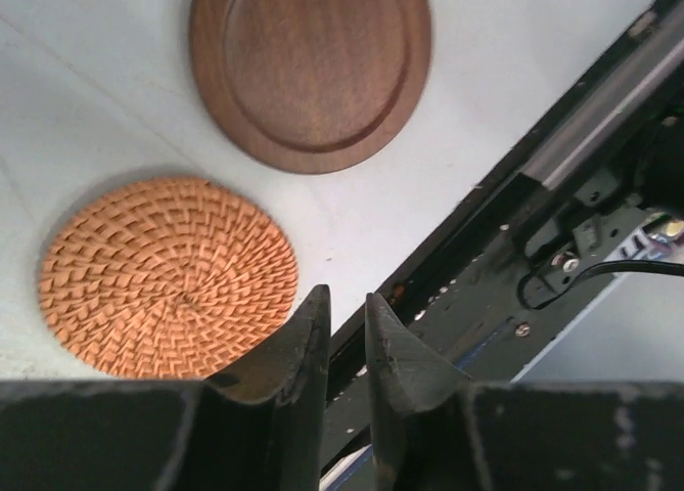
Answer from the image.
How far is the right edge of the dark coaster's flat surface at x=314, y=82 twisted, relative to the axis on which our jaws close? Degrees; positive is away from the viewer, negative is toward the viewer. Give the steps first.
Normal (right, down, forward): [0.35, 0.48, -0.80]
Line between the fingertips: [1.00, 0.00, -0.02]
Result: 21

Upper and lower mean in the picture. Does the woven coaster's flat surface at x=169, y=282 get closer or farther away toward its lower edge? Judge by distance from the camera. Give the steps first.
Normal (right, down, forward): [0.36, 0.50, -0.79]
Result: farther away

